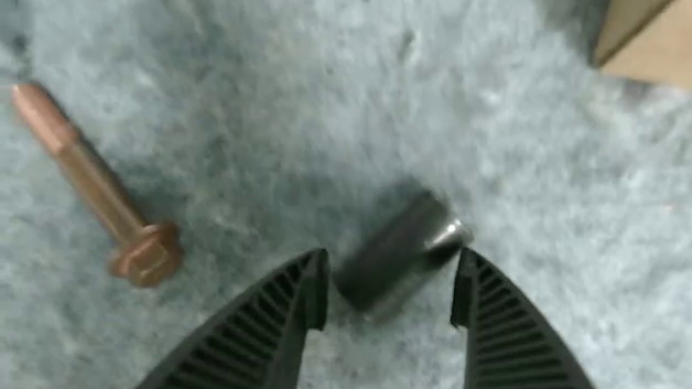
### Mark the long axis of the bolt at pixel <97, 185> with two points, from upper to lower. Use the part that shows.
<20, 81> and <166, 278>

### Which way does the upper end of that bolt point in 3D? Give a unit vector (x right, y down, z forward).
[-0.66, -0.71, 0.25]

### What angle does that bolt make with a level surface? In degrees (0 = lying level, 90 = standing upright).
5°

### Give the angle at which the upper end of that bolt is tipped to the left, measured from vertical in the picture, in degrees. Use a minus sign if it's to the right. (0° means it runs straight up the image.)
37

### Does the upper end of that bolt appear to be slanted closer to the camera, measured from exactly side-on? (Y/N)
N

